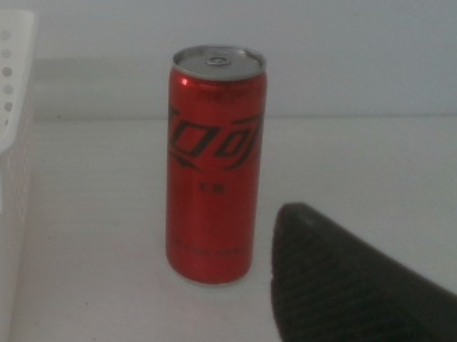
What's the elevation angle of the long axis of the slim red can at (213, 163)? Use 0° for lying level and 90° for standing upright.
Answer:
84 degrees
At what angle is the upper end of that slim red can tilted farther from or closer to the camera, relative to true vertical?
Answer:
closer by 6 degrees
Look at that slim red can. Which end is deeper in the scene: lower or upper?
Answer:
lower
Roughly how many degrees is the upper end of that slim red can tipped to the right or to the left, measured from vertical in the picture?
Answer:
right by 4 degrees
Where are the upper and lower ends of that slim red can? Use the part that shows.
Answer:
(222, 46) and (204, 283)
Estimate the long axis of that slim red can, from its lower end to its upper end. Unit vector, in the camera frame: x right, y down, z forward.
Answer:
(0.09, -0.81, -0.58)
